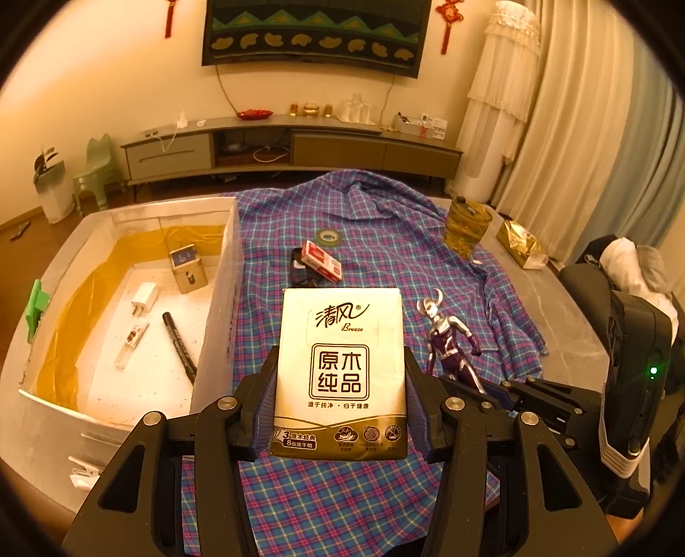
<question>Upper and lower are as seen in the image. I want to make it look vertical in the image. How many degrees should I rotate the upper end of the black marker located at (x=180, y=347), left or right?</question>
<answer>turn it 24° right</answer>
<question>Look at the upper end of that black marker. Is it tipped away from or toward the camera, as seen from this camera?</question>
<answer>away</answer>
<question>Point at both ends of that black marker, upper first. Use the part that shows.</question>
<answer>(x=165, y=312) and (x=197, y=381)</answer>
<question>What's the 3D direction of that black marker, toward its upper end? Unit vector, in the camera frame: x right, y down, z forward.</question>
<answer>[-0.68, -0.56, 0.48]</answer>
